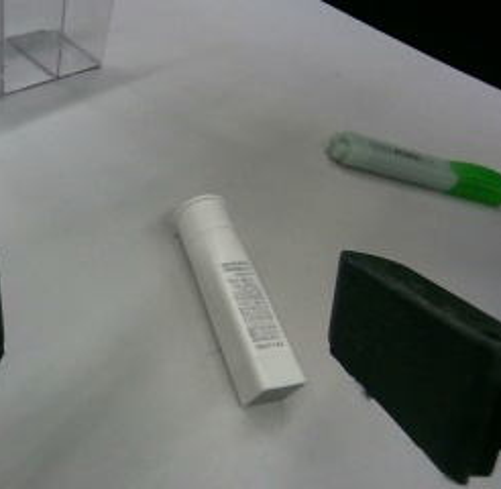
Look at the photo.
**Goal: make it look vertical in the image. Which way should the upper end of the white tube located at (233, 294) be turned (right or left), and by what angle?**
turn it 22° right

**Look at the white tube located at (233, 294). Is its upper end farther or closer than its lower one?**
farther

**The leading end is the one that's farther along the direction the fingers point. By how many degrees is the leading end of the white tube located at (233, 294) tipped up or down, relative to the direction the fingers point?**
39° up

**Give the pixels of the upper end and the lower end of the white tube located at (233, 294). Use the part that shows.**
(194, 197) and (275, 400)

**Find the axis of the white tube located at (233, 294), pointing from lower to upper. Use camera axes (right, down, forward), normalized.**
[-0.36, -0.81, 0.46]

